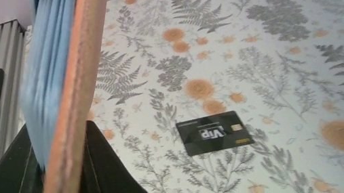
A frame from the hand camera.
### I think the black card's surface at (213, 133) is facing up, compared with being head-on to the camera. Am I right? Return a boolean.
True

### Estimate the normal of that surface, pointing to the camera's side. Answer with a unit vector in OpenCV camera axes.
x=-0.08, y=-0.63, z=-0.77

